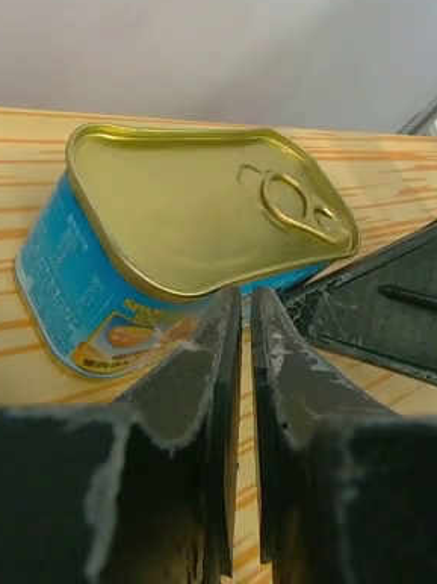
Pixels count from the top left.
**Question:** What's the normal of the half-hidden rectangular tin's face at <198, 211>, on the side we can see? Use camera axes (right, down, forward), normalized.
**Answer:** x=0.52, y=-0.52, z=-0.67

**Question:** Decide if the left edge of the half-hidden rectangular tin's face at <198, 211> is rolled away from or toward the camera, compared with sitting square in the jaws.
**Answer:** toward

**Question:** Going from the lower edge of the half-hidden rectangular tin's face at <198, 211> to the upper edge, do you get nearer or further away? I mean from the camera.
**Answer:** further away

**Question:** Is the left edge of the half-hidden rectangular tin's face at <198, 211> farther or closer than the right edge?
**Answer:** closer

